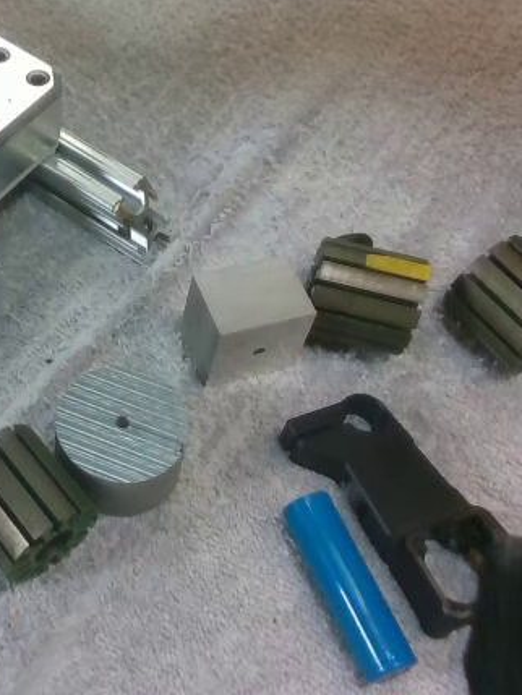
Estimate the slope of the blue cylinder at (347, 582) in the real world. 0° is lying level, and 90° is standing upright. 1 degree
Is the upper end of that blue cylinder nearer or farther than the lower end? Farther
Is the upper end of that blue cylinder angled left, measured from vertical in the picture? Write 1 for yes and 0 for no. 1
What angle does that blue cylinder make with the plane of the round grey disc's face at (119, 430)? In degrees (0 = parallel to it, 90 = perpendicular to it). 2 degrees
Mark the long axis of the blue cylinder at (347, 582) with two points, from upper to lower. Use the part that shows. (300, 497) and (396, 673)
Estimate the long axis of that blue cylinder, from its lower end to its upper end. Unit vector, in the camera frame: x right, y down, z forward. (-0.44, -0.81, 0.40)
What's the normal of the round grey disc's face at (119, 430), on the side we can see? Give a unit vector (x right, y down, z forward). (0.22, -0.55, -0.80)
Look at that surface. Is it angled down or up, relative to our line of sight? Up
